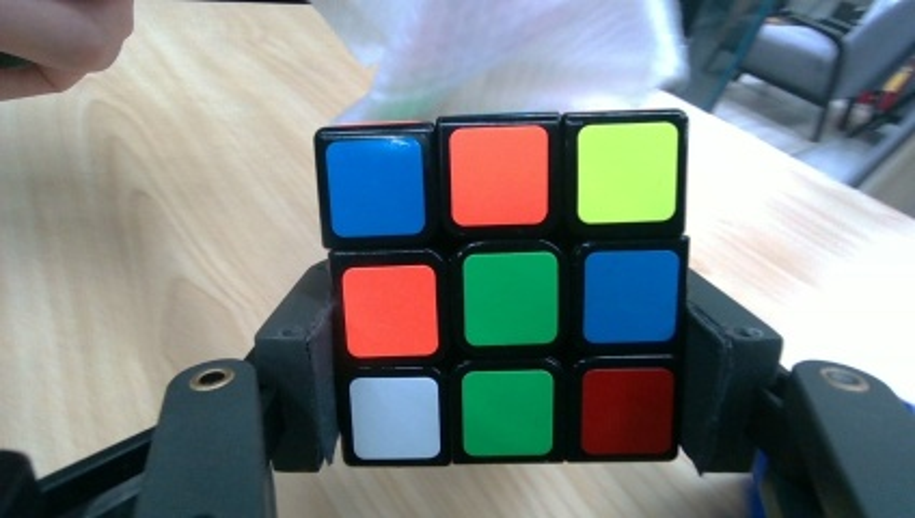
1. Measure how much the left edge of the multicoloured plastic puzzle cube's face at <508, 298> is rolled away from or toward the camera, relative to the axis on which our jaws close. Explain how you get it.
Normal (right, down, forward): x=-0.03, y=0.17, z=-0.99
Line between the fingertips: x=1.00, y=0.01, z=0.01
Result: 2° away
